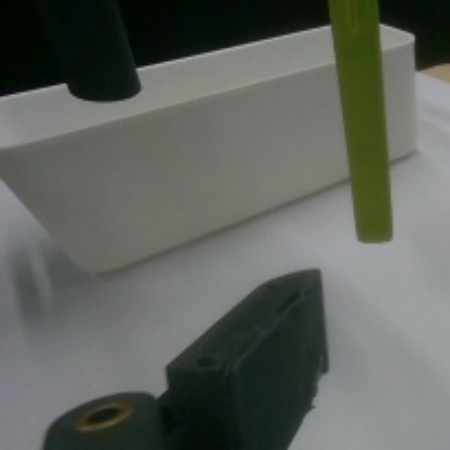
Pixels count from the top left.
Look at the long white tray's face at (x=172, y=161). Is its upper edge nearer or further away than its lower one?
Nearer
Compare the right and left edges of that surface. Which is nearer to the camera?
The left edge
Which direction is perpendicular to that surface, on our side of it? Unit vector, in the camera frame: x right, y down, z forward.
(0.26, 0.44, -0.86)
